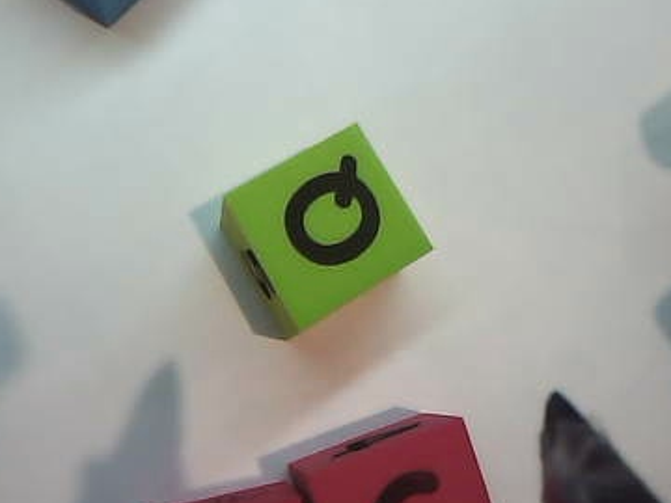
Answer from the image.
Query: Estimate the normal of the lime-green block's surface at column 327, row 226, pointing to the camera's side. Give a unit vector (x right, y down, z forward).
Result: (0.15, -0.14, -0.98)
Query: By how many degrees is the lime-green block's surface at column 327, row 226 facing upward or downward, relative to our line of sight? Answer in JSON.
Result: {"direction": "up", "degrees": 10}
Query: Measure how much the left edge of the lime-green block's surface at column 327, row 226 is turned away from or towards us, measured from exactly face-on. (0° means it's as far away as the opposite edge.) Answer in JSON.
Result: {"direction": "towards", "degrees": 8}
